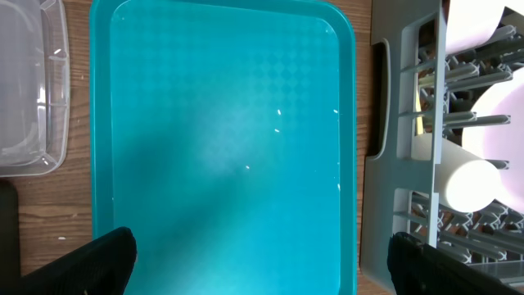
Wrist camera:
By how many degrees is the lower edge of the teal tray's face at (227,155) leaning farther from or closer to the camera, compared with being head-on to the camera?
Farther by 2°.
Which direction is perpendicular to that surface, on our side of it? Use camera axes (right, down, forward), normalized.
x=0.25, y=0.01, z=-0.97
